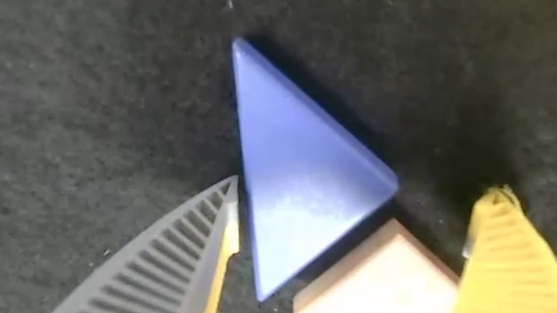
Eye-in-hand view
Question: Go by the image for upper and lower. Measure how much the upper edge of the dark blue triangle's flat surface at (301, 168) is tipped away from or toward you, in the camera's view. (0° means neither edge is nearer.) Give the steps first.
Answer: Normal (right, down, forward): x=-0.04, y=0.42, z=-0.90
Result: 27° toward

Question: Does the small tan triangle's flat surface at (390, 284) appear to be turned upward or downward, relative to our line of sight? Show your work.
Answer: Normal (right, down, forward): x=-0.01, y=0.48, z=-0.88
Result: down

